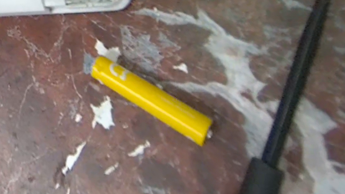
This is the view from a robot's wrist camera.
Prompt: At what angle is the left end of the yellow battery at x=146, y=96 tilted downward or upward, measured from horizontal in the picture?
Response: 31° up

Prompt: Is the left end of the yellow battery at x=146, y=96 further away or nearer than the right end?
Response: further away

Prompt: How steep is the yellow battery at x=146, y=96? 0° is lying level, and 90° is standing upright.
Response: 0°

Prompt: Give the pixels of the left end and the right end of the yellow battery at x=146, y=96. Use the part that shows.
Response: x=92, y=64 and x=210, y=134

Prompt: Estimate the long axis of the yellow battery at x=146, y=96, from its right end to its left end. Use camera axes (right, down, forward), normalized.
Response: [-0.89, -0.44, 0.14]

